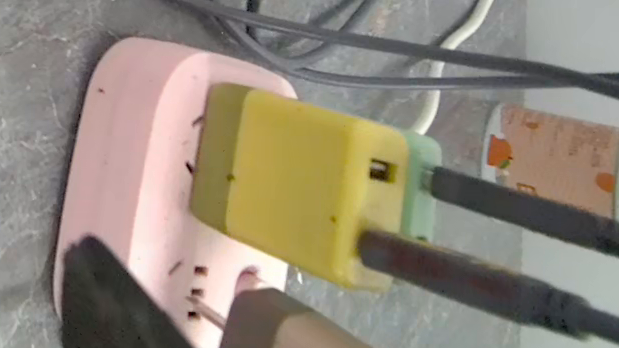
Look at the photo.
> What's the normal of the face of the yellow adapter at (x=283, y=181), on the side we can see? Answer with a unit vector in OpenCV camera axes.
x=-0.28, y=-0.06, z=-0.96
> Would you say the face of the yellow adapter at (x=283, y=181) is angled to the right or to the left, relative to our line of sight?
Left.
